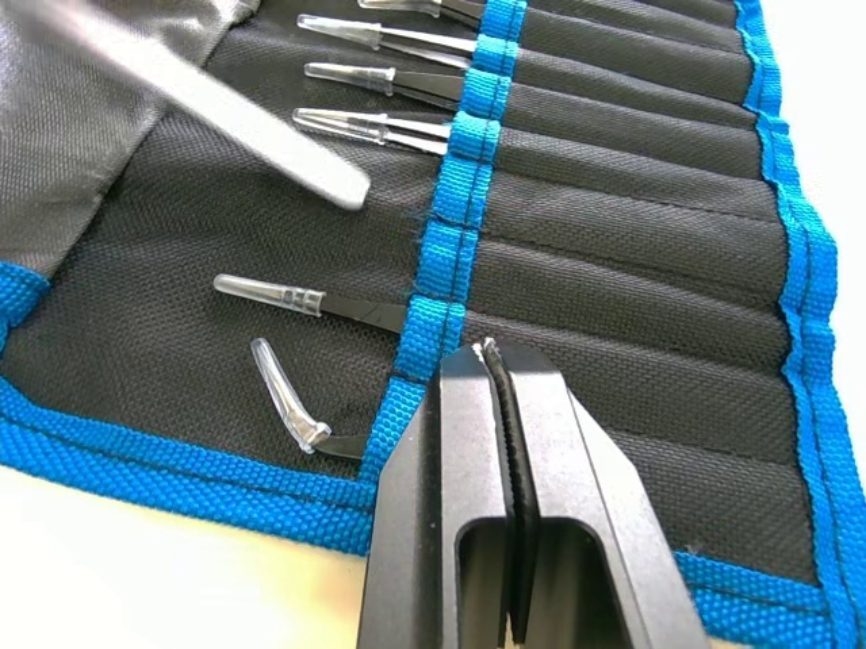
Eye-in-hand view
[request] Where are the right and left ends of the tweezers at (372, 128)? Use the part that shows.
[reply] (448, 140) and (292, 116)
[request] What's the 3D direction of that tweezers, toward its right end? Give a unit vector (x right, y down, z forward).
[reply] [0.99, 0.17, -0.04]
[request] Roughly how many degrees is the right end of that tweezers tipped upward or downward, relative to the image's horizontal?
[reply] downward by 9°
